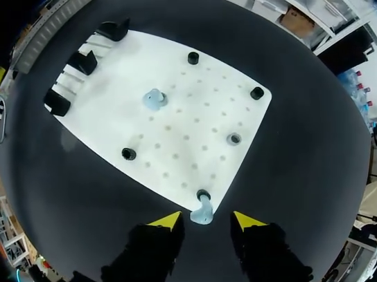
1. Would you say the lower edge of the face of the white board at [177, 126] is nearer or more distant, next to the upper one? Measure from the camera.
Nearer
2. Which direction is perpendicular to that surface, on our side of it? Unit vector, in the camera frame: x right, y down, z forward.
x=0.01, y=-0.12, z=-0.99
